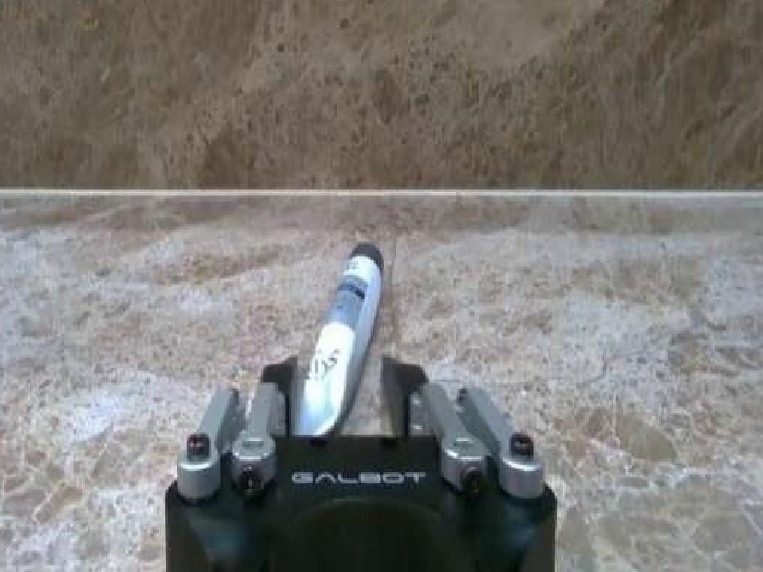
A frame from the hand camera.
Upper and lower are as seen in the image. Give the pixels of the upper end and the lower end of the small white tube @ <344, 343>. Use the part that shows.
<373, 245> and <314, 446>
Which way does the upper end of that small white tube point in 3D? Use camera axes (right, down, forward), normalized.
(0.18, -0.55, 0.81)
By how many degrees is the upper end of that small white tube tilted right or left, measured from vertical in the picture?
16° right.
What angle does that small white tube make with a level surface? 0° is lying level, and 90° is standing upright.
76°.
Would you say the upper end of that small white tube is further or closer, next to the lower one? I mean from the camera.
Further.
